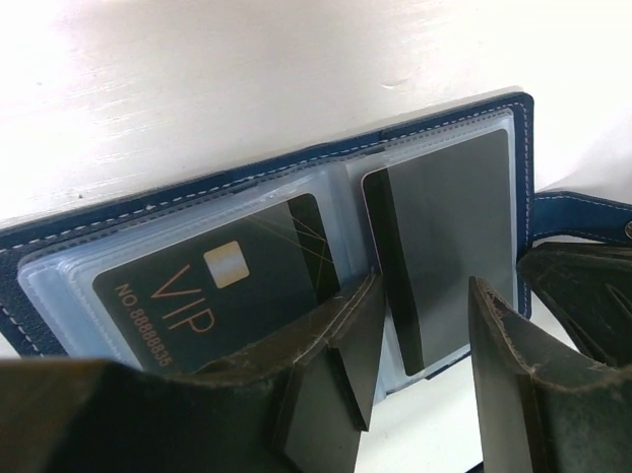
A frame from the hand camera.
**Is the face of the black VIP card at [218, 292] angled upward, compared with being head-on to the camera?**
Nope

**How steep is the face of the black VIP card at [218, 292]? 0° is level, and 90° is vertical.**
7 deg

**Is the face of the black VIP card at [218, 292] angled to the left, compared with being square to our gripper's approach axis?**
Nope

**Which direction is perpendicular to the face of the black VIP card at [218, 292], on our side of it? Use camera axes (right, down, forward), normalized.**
x=0.28, y=0.27, z=-0.92

